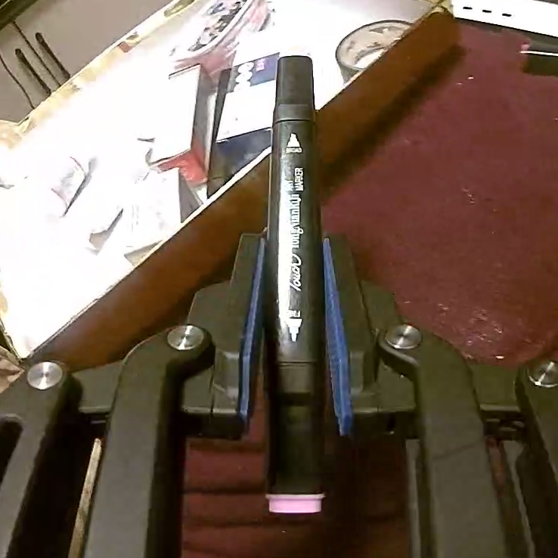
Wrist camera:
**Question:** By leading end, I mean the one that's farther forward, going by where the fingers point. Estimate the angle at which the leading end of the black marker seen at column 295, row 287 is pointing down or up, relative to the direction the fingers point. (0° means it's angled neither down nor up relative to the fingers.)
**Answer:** 35 degrees up.

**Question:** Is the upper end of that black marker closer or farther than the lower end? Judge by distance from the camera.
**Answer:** Farther.

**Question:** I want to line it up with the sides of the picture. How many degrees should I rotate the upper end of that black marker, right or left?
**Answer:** Turn it 1 degree right.

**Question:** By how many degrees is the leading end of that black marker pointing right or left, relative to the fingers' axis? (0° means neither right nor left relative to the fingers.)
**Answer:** 1 degree left.

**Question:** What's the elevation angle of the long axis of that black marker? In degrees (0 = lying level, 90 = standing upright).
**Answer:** 7 degrees.

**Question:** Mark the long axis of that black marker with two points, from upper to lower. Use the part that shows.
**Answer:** column 292, row 57 and column 298, row 513

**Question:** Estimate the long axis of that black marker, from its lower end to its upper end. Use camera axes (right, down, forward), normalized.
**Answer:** (0.00, -0.94, 0.35)

